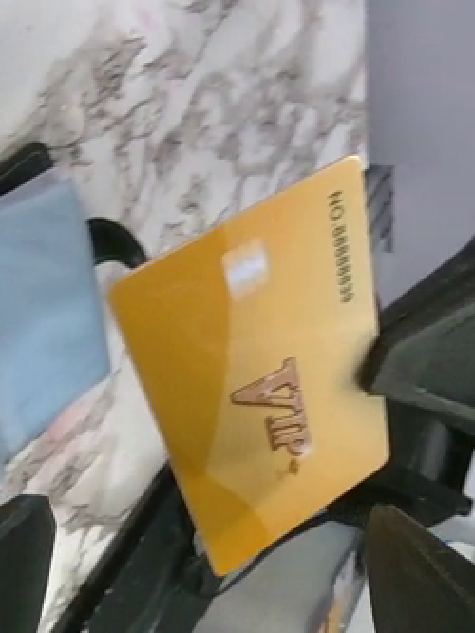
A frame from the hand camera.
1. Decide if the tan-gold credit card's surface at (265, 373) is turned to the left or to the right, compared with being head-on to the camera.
right
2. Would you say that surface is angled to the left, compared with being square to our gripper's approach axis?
no
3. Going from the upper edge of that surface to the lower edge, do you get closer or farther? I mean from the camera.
farther
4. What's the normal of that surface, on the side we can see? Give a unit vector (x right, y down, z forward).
x=0.49, y=0.35, z=-0.80
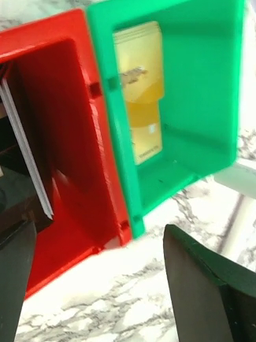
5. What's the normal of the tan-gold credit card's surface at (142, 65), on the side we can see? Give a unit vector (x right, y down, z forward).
x=0.63, y=0.33, z=-0.70
